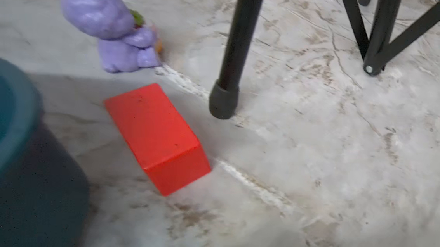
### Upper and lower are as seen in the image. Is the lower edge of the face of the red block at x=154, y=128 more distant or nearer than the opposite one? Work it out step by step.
Normal (right, down, forward): x=-0.18, y=-0.65, z=-0.74
Result: nearer

